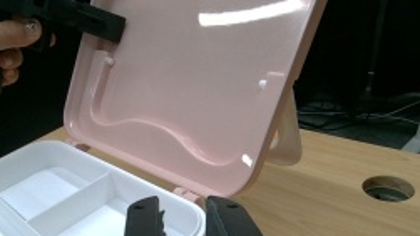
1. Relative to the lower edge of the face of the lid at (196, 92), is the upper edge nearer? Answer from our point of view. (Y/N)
N
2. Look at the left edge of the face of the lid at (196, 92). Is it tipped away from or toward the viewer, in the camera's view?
away
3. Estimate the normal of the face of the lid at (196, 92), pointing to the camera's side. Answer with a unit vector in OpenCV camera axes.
(-0.49, -0.23, -0.84)
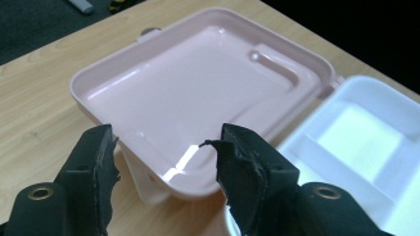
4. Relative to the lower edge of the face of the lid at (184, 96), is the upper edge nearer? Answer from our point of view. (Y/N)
N
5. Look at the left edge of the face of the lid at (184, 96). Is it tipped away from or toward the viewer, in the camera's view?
toward
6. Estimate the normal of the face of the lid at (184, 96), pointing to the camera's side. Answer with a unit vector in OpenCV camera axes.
(0.19, -0.66, -0.73)
